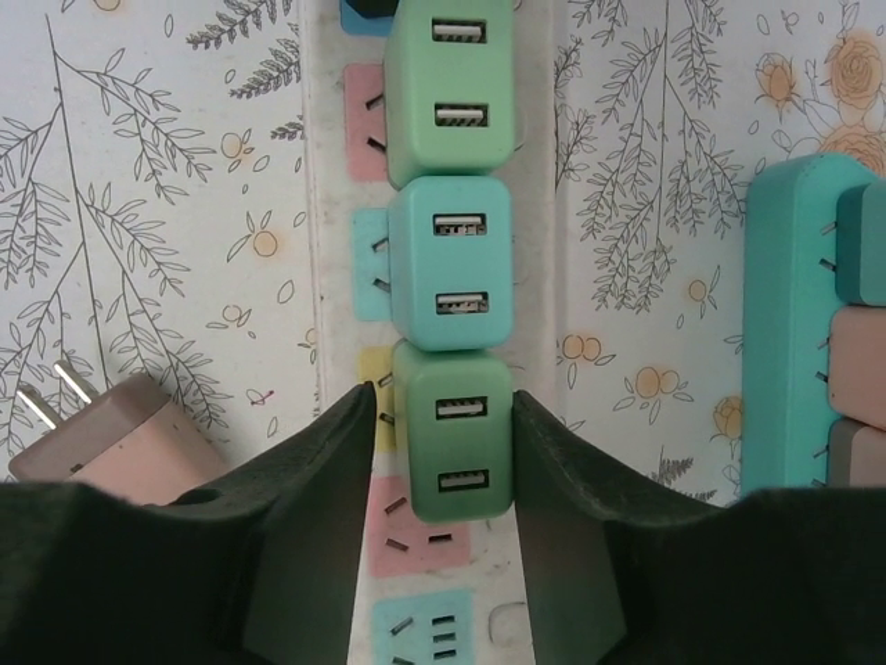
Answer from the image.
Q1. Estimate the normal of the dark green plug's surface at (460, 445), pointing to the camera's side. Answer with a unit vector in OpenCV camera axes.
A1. x=0.14, y=0.11, z=-0.98

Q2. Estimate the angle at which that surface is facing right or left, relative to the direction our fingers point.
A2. Right by 12 degrees.

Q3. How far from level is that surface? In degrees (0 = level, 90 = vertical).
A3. 4 degrees.

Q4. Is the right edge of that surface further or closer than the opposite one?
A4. Further.

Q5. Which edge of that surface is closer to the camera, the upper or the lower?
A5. Upper.

